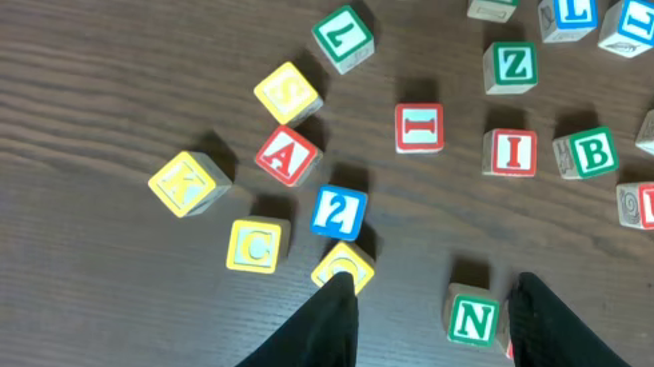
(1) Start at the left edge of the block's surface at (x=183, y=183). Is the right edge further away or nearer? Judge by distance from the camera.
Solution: nearer
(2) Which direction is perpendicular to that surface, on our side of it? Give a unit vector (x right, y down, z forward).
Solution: [-0.11, 0.00, -0.99]
